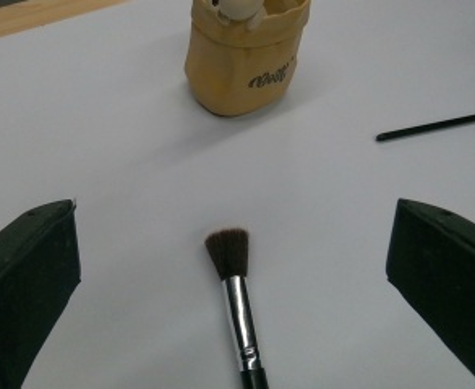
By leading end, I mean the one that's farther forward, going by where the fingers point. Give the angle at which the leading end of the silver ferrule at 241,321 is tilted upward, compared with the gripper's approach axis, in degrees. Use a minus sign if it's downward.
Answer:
42
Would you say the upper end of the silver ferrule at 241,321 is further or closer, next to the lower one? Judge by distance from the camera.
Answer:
further
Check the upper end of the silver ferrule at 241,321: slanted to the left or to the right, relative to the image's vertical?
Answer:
left
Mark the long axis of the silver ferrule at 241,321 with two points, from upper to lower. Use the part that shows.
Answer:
232,276 and 250,370
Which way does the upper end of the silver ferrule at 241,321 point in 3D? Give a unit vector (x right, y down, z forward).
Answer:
x=-0.19, y=-0.86, z=0.48
